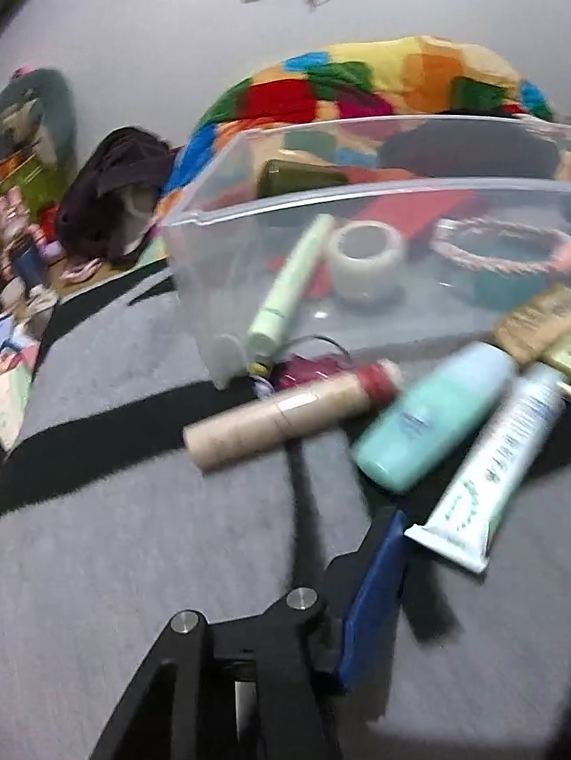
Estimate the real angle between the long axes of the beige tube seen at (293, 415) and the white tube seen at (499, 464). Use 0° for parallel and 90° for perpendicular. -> 32 degrees.
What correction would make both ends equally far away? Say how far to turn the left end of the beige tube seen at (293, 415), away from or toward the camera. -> Turn it 2 degrees toward the camera.
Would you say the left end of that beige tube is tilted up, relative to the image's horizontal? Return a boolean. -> False
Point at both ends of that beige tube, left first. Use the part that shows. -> (188, 457) and (401, 376)
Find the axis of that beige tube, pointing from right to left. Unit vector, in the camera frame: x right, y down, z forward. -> x=-0.95, y=0.32, z=0.02
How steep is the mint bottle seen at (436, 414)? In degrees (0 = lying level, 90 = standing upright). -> 3 degrees.
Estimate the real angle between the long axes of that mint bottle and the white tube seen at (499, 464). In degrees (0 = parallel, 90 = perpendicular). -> 9 degrees.
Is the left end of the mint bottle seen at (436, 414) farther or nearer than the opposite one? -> Nearer.
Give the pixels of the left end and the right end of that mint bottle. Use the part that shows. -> (368, 479) and (505, 350)
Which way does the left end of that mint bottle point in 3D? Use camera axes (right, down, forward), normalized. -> x=-0.78, y=0.57, z=-0.26
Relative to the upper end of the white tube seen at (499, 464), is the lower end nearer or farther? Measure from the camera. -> Nearer.
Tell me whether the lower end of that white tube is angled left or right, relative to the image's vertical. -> Left.
